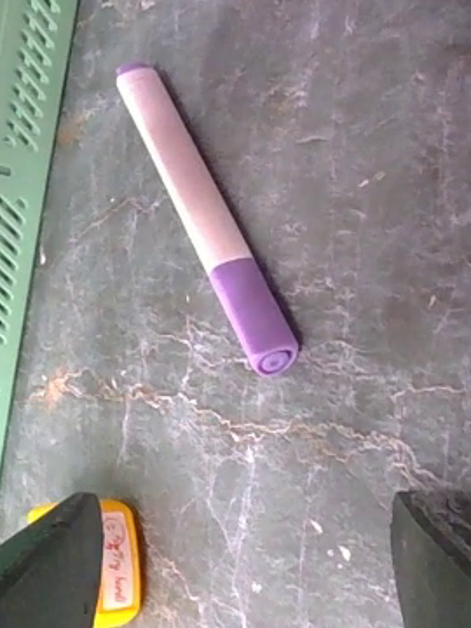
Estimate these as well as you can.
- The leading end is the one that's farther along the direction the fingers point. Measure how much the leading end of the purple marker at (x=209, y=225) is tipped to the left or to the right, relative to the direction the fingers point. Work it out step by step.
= Ends: upper (x=129, y=63); lower (x=282, y=371)
Axis, lower to upper (right, down, forward): (-0.35, -0.72, 0.60)
Fingers: (0.02, -0.68, 0.73)
Result: Left by 21°.
